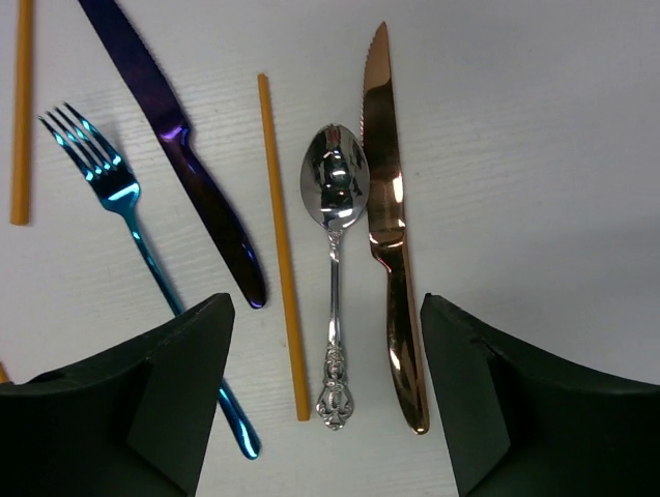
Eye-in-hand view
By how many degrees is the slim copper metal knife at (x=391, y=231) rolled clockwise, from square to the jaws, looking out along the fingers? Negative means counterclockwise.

-9

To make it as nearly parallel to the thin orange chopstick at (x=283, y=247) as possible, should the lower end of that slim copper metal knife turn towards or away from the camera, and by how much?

0°

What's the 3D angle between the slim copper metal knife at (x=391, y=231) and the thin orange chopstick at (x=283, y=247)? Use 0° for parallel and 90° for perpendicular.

0°

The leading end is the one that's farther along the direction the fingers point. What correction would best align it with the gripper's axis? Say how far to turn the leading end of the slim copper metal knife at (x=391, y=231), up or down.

Turn it down by 47°

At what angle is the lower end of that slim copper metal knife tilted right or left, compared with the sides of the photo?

Right by 6°

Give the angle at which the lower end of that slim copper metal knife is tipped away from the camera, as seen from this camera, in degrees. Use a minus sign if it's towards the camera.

6

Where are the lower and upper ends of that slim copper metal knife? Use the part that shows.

(x=412, y=434) and (x=368, y=25)

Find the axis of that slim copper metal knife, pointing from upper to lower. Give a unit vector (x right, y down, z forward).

x=0.12, y=0.99, z=0.11

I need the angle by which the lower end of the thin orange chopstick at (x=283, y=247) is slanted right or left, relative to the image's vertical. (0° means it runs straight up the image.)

Right by 7°

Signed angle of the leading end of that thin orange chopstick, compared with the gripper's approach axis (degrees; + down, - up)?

-47

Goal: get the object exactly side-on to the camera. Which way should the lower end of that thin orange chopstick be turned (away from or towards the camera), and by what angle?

Turn it towards the camera by 7°

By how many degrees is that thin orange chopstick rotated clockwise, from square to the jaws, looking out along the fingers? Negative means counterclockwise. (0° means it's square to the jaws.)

-8

